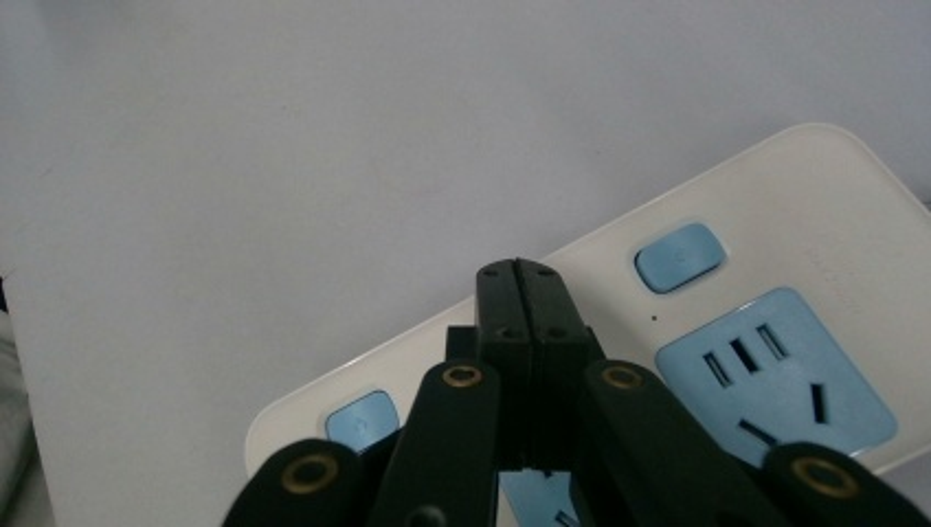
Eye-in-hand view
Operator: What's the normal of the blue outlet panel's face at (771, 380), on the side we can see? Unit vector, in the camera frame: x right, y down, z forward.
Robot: [-0.20, -0.26, -0.94]
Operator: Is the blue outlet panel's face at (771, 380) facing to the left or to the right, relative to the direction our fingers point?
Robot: To the left
